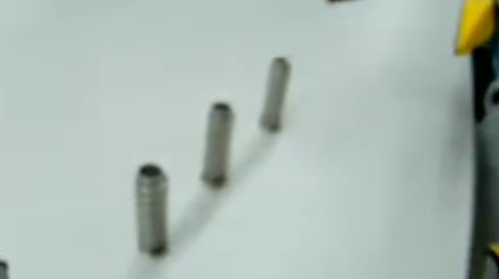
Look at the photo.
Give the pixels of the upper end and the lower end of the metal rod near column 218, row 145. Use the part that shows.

column 222, row 103 and column 213, row 186

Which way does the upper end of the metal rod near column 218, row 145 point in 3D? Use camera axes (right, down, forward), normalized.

(0.12, -0.77, -0.62)

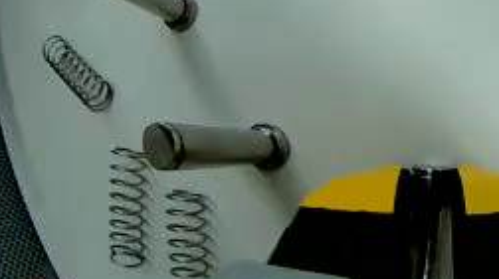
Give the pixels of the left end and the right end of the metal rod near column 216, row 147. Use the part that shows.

column 143, row 144 and column 290, row 146

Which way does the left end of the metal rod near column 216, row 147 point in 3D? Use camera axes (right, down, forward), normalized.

(-0.51, 0.00, -0.86)

